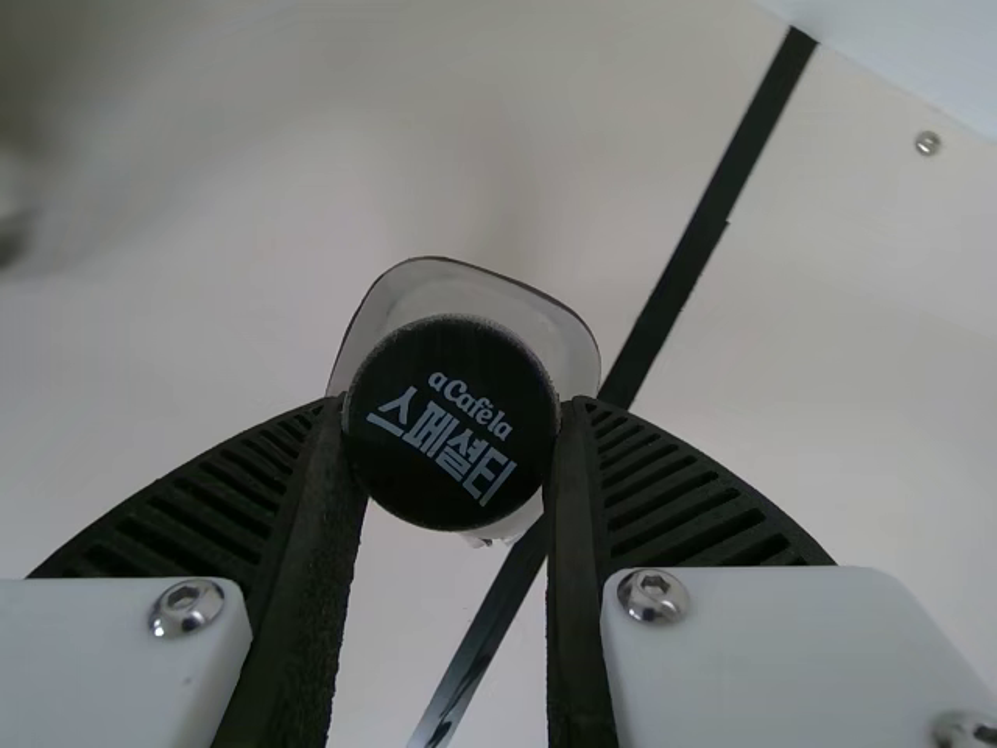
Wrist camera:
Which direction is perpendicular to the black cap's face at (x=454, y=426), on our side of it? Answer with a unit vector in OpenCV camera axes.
(-0.01, 0.08, -1.00)

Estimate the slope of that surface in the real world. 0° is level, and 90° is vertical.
8 degrees.

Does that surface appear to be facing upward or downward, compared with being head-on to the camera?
Down.

